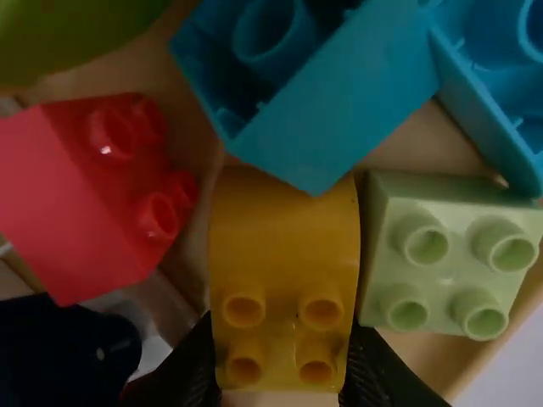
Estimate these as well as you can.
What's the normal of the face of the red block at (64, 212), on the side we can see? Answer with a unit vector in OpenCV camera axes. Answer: (-0.06, 0.34, -0.94)
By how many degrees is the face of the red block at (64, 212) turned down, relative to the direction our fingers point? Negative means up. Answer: -6
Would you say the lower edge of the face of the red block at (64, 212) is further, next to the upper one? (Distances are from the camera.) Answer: yep
